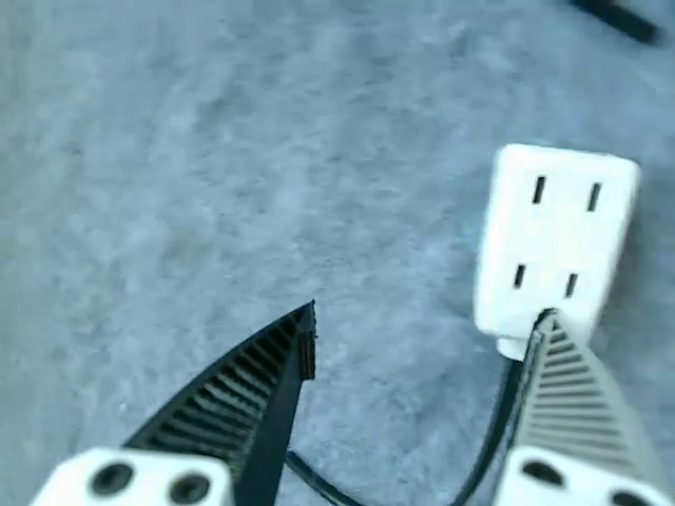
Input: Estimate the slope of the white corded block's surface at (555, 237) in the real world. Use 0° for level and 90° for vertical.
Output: 8°
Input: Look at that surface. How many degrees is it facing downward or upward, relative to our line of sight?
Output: downward by 11°
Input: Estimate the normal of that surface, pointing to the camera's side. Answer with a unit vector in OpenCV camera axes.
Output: (-0.25, 0.22, -0.94)
